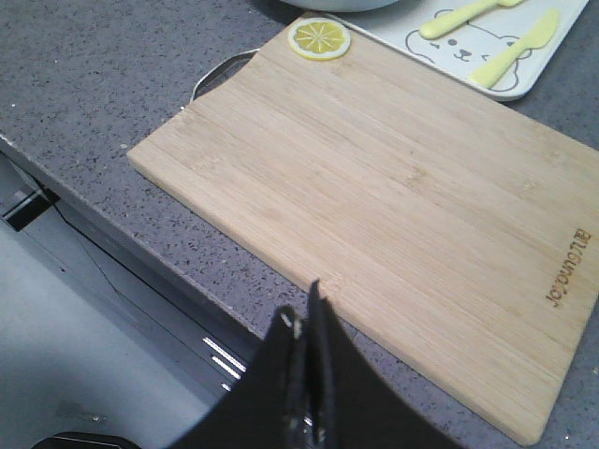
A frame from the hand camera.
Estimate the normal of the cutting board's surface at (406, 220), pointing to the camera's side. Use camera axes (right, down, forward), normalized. x=0.05, y=-0.51, z=-0.86
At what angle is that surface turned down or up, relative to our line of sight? up by 32°
